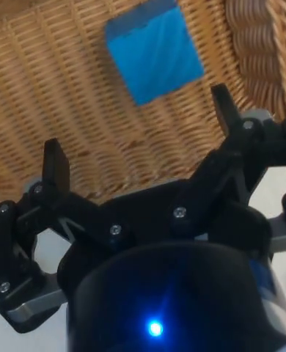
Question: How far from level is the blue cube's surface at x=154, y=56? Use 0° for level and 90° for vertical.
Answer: 4 degrees.

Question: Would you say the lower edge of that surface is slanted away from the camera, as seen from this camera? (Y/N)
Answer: Y

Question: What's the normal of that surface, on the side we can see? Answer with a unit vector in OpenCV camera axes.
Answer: x=0.05, y=0.49, z=-0.87

